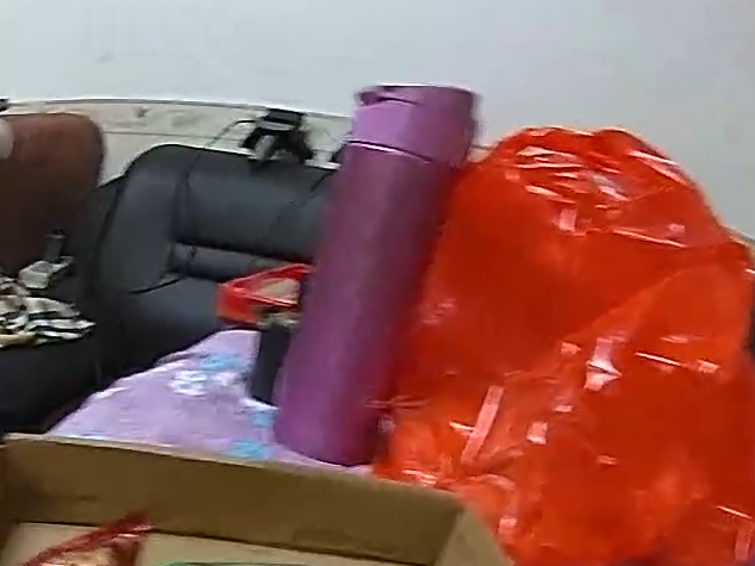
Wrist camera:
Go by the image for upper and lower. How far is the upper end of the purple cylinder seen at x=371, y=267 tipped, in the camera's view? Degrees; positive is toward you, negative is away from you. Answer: 1
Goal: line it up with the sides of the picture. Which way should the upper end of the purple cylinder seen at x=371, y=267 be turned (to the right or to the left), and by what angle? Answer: turn it left by 15°
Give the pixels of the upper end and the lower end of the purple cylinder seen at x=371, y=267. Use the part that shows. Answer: x=424, y=78 and x=320, y=460
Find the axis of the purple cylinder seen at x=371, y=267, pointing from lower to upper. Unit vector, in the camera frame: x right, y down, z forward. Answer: (0.26, -0.96, -0.04)
